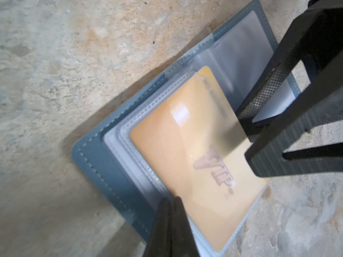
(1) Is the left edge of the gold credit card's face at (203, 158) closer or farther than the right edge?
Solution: Closer
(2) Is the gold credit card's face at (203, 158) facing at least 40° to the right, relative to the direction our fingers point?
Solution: No
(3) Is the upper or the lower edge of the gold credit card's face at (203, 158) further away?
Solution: The lower edge
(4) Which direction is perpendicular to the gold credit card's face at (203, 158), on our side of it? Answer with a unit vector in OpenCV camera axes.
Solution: [0.41, 0.11, -0.91]
